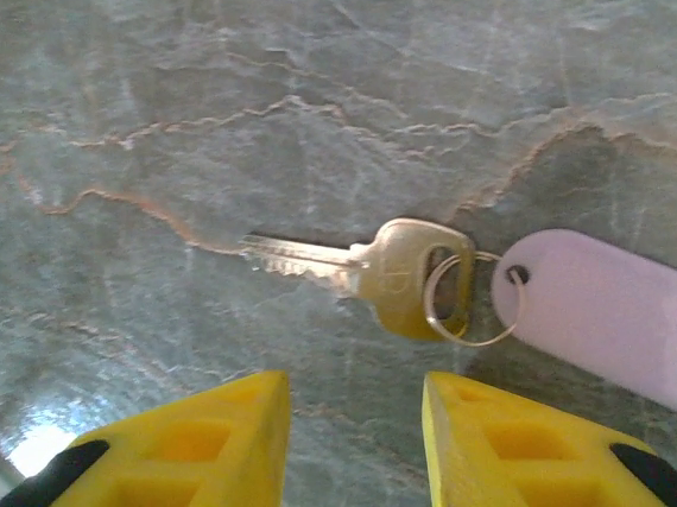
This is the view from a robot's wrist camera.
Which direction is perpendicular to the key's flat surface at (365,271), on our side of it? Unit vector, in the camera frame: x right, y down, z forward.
(-0.44, 0.20, -0.87)
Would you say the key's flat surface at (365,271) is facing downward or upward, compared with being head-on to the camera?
Down.
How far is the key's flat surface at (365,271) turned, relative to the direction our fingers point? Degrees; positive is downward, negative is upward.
-17
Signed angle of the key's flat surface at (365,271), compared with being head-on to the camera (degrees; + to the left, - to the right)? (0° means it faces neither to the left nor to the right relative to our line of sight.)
24
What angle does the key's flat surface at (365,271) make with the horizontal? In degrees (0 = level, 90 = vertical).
2 degrees.
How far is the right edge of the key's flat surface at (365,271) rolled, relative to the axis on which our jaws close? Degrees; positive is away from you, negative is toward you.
-24
